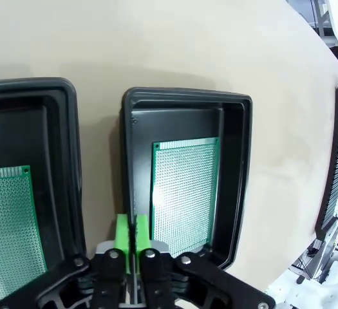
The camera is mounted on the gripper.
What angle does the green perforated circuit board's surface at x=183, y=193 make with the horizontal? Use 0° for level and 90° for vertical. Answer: 2 degrees
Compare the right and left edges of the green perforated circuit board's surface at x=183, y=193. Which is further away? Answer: Right
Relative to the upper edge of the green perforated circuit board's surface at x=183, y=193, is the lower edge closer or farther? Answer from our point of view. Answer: Farther
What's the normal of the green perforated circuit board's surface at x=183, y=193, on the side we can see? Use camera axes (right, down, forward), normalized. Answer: [0.58, 0.19, -0.79]
